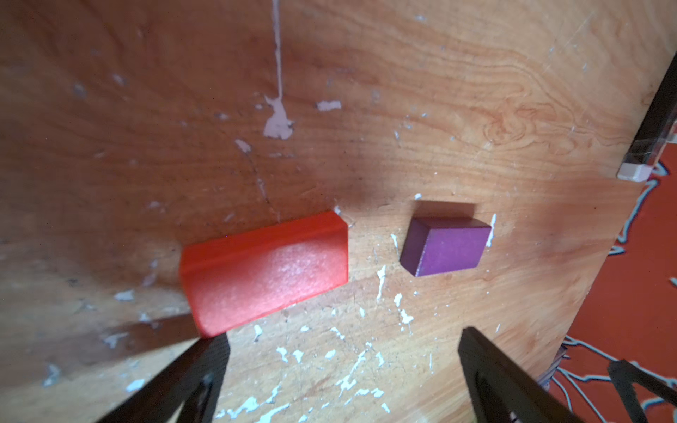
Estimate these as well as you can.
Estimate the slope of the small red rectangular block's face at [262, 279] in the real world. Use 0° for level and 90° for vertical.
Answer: 3°
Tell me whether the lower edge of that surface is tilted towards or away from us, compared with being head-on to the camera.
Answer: Away from us
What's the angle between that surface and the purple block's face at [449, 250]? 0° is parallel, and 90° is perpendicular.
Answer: 3°
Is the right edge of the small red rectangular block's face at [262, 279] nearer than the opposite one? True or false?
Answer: False
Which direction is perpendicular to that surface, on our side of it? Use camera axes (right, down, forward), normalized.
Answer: x=0.44, y=0.32, z=-0.84
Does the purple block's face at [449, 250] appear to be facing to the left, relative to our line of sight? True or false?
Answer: False
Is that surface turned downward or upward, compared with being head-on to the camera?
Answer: Downward
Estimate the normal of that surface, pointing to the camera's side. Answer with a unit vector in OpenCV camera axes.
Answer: x=0.44, y=0.36, z=-0.82
